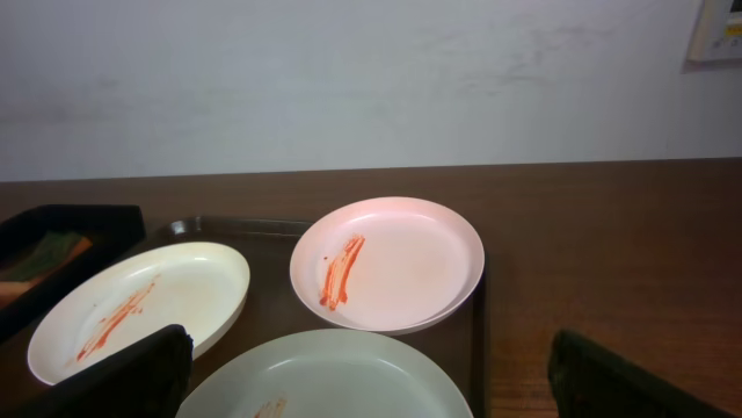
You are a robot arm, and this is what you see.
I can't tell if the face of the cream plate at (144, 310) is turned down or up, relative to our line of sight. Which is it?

up

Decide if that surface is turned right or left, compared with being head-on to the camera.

left

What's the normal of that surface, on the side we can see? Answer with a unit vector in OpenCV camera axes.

x=-0.09, y=-0.86, z=-0.50

